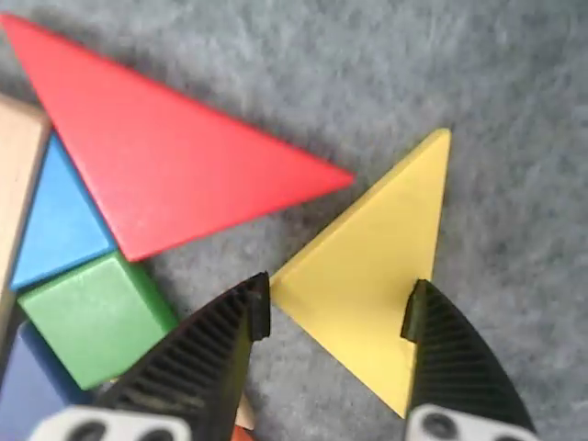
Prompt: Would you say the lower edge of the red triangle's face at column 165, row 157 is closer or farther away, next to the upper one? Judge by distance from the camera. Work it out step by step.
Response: Normal (right, down, forward): x=0.04, y=0.32, z=-0.95
Result: Farther away.

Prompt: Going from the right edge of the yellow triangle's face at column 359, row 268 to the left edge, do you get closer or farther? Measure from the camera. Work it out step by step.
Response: Normal (right, down, forward): x=0.07, y=0.33, z=-0.94
Result: Closer.

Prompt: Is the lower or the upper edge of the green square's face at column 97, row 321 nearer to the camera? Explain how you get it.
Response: Normal (right, down, forward): x=0.03, y=0.28, z=-0.96
Result: Upper.

